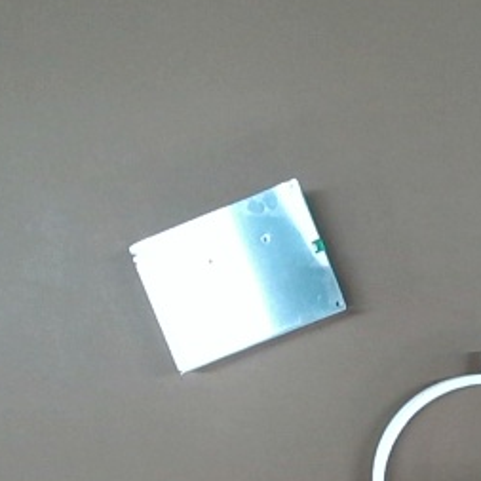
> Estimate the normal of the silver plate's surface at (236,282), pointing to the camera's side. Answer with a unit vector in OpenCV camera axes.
(-0.11, -0.09, -0.99)
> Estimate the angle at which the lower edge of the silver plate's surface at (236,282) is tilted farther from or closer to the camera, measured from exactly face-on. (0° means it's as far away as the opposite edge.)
2° closer
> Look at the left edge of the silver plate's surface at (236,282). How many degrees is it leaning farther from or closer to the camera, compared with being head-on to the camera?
7° farther
